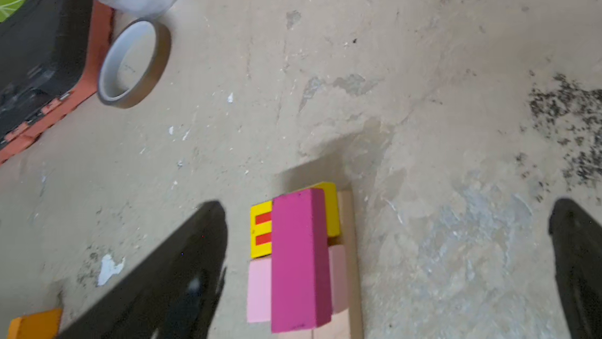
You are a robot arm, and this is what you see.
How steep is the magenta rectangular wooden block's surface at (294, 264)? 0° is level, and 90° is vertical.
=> 1°
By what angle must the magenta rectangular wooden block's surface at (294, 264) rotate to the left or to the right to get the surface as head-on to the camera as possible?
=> turn it right by 38°
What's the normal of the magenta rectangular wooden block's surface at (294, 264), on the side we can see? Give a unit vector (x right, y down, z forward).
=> (-0.61, -0.10, -0.79)
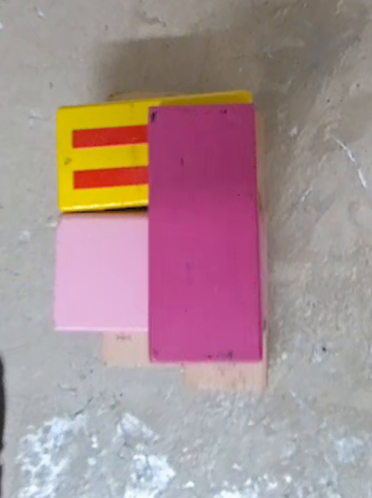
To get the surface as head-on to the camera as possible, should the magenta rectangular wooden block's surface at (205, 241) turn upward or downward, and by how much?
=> turn it up by 7°
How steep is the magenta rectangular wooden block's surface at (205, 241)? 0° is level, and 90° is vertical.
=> 2°
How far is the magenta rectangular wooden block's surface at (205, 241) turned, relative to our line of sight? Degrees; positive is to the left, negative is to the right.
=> 7
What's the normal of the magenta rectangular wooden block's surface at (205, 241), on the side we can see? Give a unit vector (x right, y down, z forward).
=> (-0.15, 0.13, -0.98)
